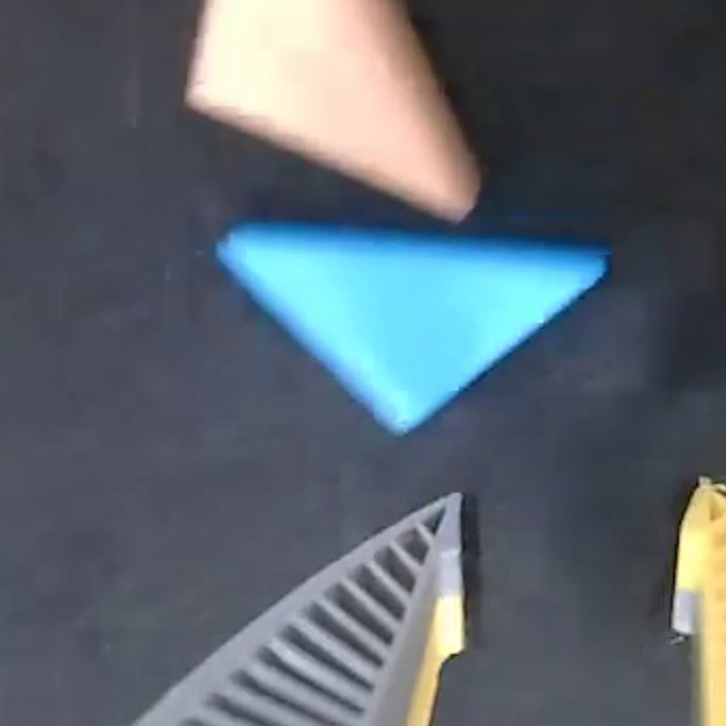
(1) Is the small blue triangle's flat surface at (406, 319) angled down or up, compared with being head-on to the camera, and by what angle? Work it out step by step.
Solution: Normal (right, down, forward): x=-0.12, y=0.35, z=-0.93
Result: down by 18 degrees
